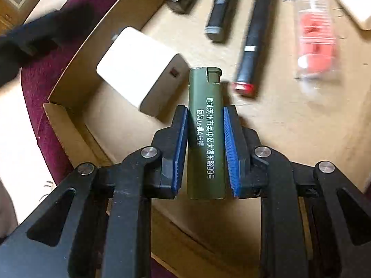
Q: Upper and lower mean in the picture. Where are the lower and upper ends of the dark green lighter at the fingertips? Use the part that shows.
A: (205, 199) and (207, 67)
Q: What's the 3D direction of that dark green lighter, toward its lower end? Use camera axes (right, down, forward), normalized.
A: x=-0.05, y=0.99, z=-0.15
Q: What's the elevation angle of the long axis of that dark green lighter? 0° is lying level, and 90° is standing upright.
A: 5°
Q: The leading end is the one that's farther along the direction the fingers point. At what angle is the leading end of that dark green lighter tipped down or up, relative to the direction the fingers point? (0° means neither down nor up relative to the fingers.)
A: 44° up
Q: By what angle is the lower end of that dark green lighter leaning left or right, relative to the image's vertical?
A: 1° left
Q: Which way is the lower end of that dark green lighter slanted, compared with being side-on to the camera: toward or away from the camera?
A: Toward the camera
